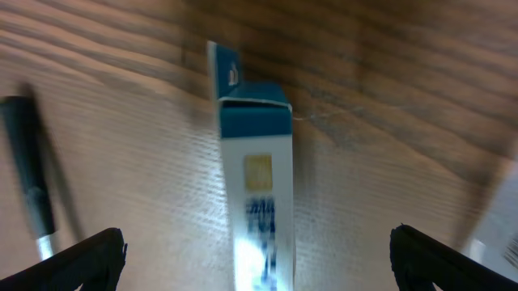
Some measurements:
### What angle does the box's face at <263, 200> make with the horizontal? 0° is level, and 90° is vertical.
3°.

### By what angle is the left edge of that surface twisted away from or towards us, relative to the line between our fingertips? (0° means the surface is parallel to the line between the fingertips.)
1° away from us.

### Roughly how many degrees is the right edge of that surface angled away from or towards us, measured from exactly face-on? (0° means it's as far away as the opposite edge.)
0°.

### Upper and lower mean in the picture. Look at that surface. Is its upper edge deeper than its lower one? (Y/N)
N

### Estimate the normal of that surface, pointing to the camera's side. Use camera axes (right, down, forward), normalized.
x=-0.02, y=0.32, z=-0.95

